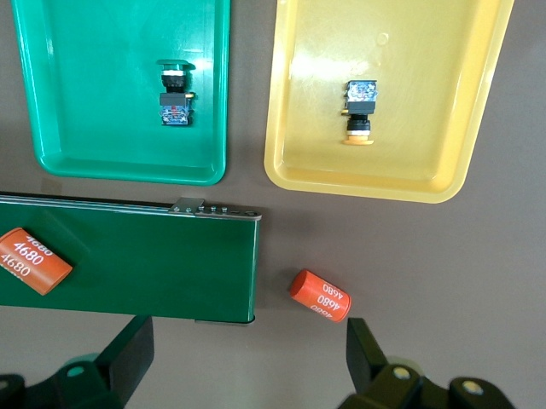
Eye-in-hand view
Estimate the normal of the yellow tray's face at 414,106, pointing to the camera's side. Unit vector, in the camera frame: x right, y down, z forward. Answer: [-0.03, 0.31, -0.95]
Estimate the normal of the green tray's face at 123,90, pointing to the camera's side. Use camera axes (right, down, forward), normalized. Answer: [-0.03, 0.29, -0.96]
